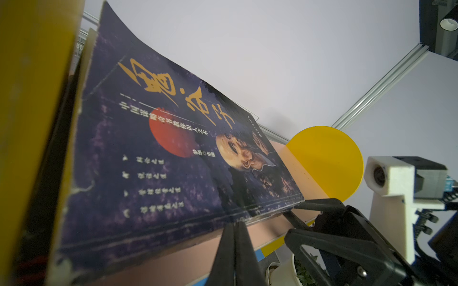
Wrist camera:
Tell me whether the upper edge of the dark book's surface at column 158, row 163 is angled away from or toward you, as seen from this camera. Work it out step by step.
Normal (right, down, forward): x=0.66, y=-0.57, z=-0.48
Result: Away
